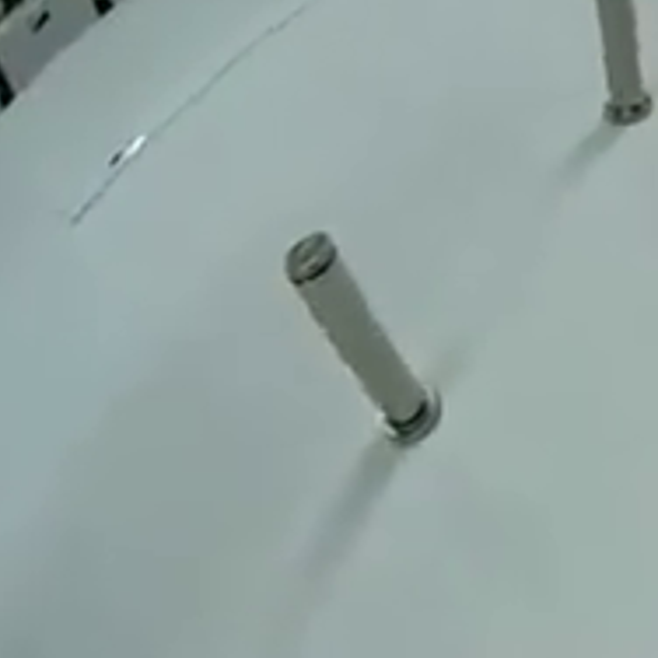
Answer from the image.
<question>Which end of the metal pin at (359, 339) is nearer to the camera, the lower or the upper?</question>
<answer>The upper end.</answer>
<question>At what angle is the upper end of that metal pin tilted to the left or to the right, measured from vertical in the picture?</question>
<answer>34° to the left.</answer>
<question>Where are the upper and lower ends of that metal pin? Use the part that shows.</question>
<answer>(297, 241) and (427, 433)</answer>
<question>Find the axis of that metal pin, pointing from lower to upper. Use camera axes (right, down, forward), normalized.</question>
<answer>x=-0.49, y=-0.62, z=-0.61</answer>
